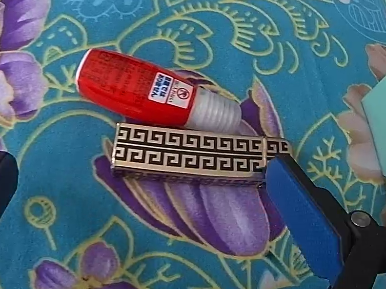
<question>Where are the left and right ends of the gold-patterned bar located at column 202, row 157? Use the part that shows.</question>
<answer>column 113, row 147 and column 291, row 162</answer>
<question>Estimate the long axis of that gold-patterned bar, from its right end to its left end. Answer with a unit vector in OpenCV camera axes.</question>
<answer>[-0.98, -0.10, -0.16]</answer>
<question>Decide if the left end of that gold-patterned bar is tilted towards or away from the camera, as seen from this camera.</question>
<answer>Towards the camera.</answer>
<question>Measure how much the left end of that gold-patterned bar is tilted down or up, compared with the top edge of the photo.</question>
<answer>5 degrees up.</answer>
